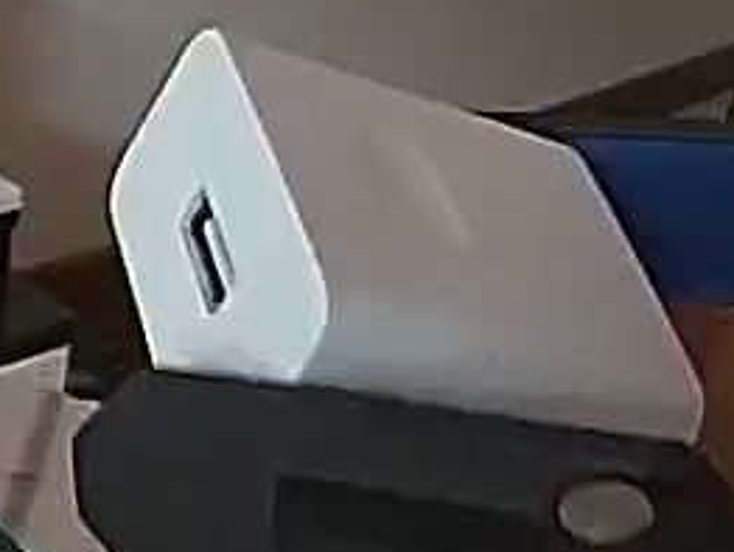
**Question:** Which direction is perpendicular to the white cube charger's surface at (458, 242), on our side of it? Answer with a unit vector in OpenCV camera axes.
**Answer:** x=0.55, y=-0.67, z=-0.49

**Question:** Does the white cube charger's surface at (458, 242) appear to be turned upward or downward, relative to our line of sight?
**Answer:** upward

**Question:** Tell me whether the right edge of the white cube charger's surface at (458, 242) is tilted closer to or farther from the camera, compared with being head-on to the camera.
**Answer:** farther from the camera

